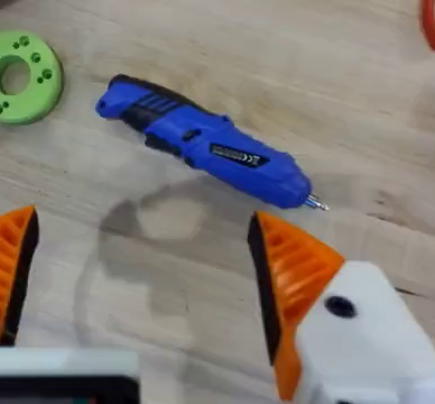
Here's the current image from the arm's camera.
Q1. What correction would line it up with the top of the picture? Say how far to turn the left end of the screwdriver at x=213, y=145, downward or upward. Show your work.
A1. Ends: left x=106, y=85; right x=328, y=209
Result: Turn it 29 degrees down

